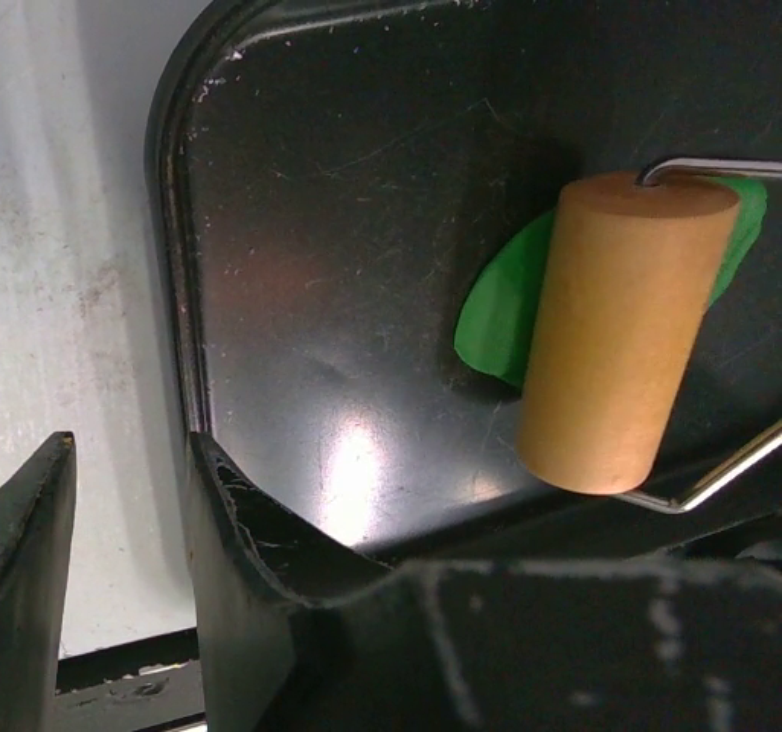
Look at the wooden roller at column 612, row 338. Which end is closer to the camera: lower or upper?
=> Upper.
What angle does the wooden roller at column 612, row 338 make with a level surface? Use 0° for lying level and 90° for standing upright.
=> 3 degrees.
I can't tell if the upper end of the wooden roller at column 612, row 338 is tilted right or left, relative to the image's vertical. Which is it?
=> Right.
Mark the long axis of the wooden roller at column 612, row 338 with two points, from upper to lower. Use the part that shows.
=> column 646, row 173 and column 580, row 493
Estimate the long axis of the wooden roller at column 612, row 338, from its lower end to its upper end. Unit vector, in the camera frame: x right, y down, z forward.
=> (0.01, -0.86, -0.51)
